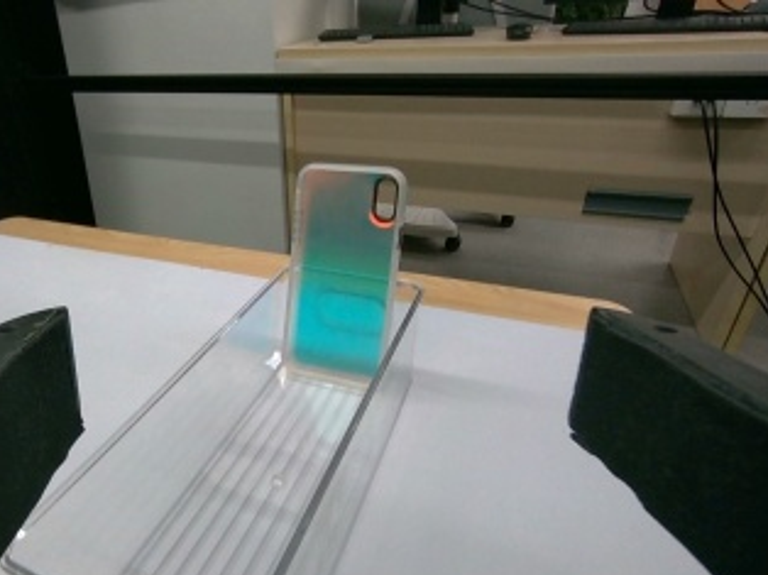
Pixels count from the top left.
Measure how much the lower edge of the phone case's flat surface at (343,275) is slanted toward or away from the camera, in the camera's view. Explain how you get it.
Normal (right, down, forward): (-0.22, 0.15, -0.96)
Result: away by 8 degrees
